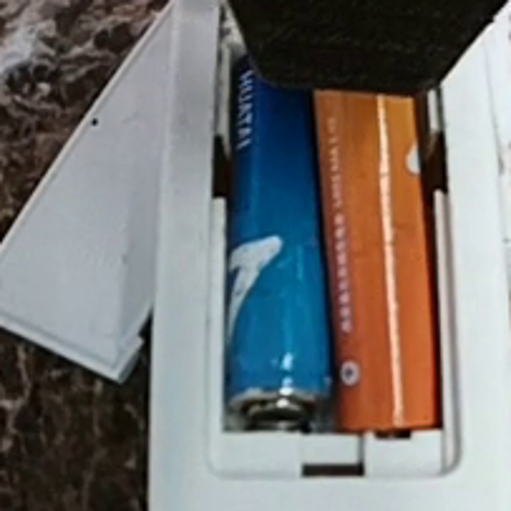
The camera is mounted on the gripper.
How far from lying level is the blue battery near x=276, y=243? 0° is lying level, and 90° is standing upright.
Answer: 1°
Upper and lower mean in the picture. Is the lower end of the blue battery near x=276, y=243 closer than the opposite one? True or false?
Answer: true
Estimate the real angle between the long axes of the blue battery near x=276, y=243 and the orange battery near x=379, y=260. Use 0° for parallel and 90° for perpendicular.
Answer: 3°
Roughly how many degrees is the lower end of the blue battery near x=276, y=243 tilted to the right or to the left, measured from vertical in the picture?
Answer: right by 1°
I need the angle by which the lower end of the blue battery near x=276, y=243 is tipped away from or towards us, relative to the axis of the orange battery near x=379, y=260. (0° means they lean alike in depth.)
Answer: towards by 2°
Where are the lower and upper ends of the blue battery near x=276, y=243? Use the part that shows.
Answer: x=278, y=429 and x=274, y=57
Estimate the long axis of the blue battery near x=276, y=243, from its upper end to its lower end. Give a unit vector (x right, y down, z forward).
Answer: (0.01, 0.91, -0.41)
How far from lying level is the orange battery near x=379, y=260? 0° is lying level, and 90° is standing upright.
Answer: 3°
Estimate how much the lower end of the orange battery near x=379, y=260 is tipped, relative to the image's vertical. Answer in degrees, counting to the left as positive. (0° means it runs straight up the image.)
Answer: -4
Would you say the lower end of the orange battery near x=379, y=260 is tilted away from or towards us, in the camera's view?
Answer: towards
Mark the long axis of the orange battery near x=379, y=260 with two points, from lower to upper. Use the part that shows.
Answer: x=388, y=432 and x=366, y=88
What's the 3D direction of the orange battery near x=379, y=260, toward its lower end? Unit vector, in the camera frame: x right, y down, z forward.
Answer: (0.03, 0.93, -0.37)
